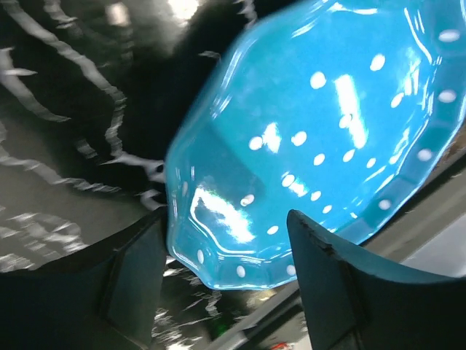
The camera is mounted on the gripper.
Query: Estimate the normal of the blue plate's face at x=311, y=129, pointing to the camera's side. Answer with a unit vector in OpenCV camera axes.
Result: (0.38, 0.55, -0.75)
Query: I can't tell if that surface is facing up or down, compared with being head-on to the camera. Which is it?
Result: down
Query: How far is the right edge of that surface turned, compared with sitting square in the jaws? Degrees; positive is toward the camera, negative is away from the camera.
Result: -23
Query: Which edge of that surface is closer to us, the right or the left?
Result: the left edge
